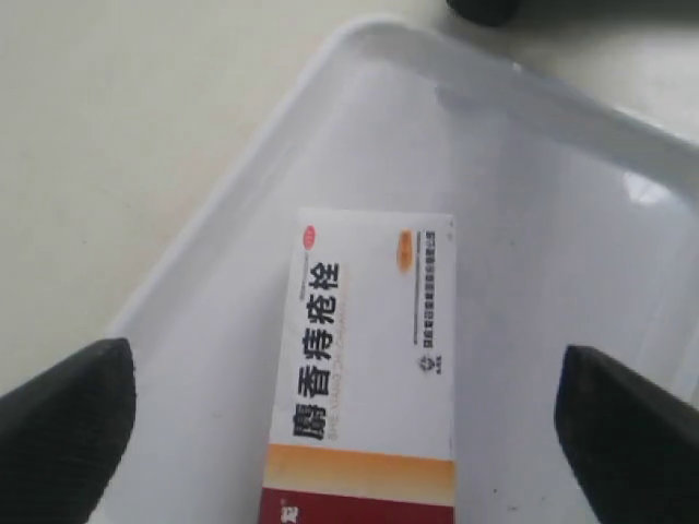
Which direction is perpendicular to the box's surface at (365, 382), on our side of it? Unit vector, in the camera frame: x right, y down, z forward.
x=-0.03, y=-0.35, z=-0.94
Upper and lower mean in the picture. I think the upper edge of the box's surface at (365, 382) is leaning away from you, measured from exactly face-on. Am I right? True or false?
True.
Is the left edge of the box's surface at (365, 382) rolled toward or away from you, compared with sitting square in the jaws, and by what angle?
2 degrees away from me.
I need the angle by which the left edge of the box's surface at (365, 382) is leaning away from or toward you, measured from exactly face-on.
0 degrees.
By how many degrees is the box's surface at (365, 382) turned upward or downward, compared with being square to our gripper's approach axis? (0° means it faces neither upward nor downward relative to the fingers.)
44 degrees upward.
